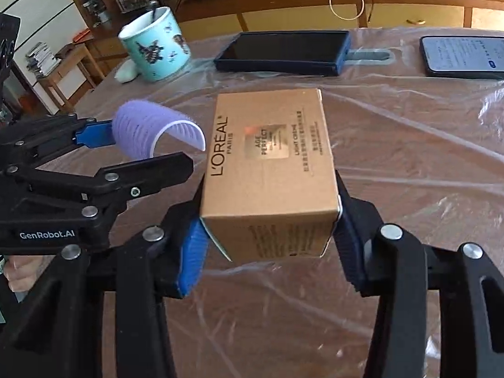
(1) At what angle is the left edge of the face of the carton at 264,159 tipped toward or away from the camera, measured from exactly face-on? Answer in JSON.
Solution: {"direction": "away", "degrees": 6}
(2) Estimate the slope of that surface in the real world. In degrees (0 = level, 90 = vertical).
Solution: 13°.
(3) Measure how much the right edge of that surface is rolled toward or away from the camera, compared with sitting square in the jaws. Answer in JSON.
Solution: {"direction": "toward", "degrees": 4}
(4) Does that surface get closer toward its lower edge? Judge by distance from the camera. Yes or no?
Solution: Yes.
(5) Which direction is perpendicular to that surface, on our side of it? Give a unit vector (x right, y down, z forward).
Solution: x=-0.13, y=-0.44, z=-0.89
